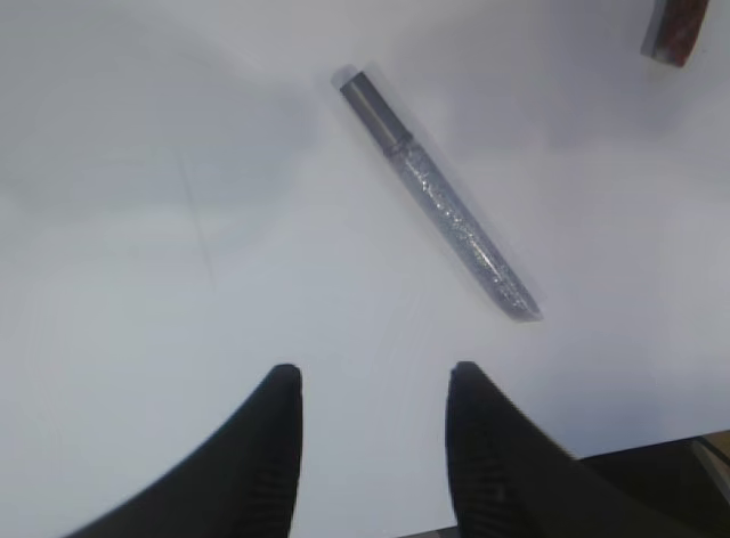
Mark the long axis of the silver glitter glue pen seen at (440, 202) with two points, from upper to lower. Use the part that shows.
(348, 80) and (533, 324)
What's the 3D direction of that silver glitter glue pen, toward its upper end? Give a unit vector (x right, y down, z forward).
[-0.62, -0.74, -0.27]
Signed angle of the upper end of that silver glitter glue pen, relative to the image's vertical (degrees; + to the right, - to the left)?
-37
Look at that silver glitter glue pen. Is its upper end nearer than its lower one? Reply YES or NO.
YES
